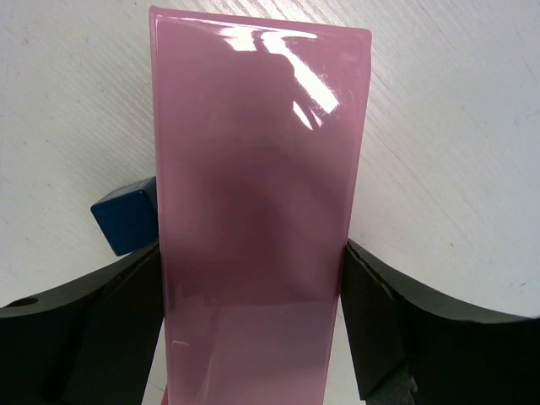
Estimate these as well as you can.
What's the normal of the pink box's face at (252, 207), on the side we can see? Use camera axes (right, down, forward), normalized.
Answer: (0.09, 0.32, -0.94)
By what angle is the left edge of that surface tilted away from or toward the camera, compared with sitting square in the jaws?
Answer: Toward the camera by 5°
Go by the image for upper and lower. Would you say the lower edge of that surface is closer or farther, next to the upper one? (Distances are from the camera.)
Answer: Farther
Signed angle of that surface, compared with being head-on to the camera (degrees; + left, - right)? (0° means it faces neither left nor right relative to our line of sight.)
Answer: -3
